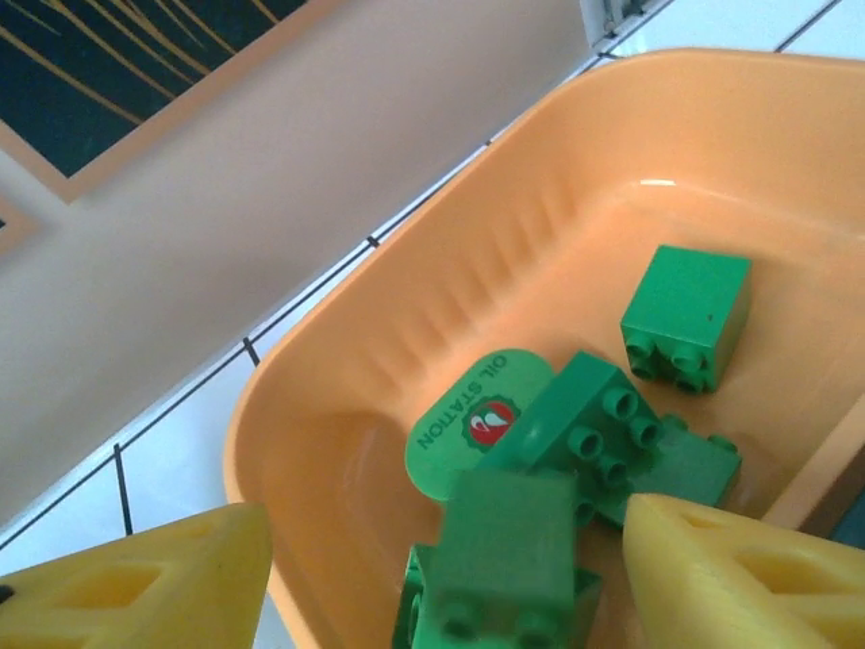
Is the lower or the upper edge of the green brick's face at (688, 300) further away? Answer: Upper.
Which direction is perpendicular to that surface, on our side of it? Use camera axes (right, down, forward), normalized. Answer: (-0.39, -0.57, -0.72)
